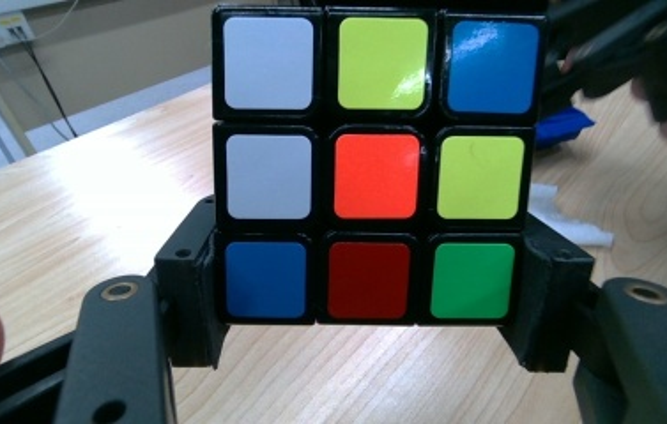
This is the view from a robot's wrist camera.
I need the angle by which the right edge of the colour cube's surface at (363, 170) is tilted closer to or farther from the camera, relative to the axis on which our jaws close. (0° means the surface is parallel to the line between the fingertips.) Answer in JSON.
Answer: {"direction": "closer", "degrees": 1}
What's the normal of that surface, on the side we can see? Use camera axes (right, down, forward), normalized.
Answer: (0.03, 0.17, -0.98)
